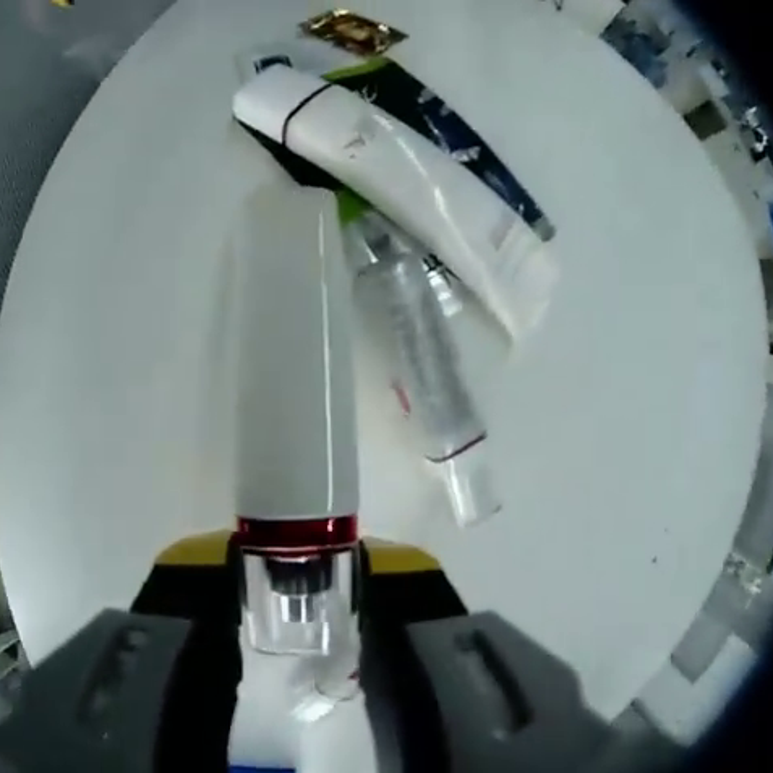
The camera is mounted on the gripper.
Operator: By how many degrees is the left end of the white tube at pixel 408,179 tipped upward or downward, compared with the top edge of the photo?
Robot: 36 degrees upward
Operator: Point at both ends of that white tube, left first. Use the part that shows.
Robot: 240,87 and 549,311
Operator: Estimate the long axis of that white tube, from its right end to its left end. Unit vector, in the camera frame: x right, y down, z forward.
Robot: x=-0.77, y=-0.54, z=-0.33
